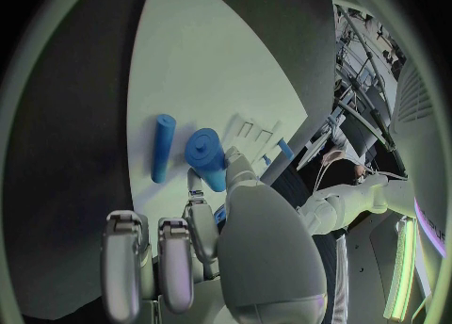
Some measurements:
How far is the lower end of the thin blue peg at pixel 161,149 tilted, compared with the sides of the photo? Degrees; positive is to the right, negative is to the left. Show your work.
Ends: lower 157,183; upper 167,114
Result: -8
